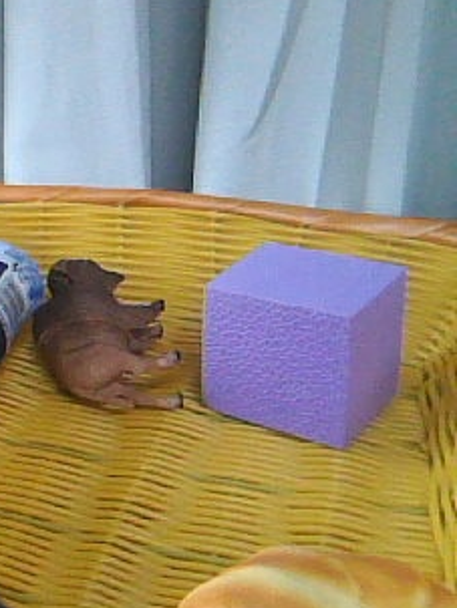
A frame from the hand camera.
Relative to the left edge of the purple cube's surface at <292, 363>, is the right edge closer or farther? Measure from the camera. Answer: closer
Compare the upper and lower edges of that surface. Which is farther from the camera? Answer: lower
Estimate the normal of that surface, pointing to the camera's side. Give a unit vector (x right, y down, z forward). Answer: [-0.42, 0.36, -0.83]
